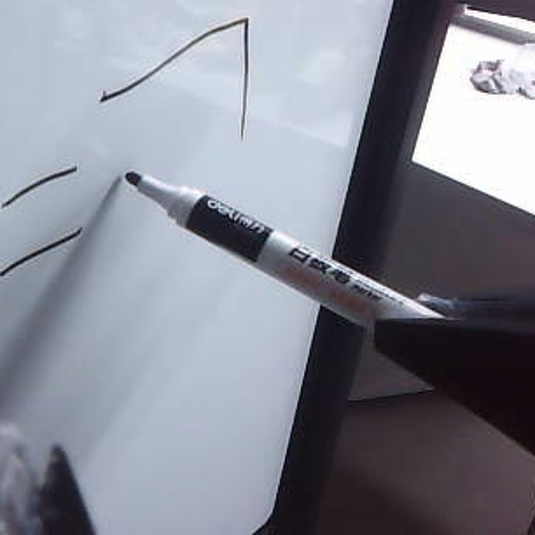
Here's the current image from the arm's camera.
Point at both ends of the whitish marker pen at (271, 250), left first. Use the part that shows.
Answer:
(126, 175) and (432, 335)
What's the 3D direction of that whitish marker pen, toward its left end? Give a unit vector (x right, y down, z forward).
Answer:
x=-0.87, y=-0.46, z=0.15
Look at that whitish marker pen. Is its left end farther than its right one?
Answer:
yep
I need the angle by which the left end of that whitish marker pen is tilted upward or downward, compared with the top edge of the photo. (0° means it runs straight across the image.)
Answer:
up by 28 degrees
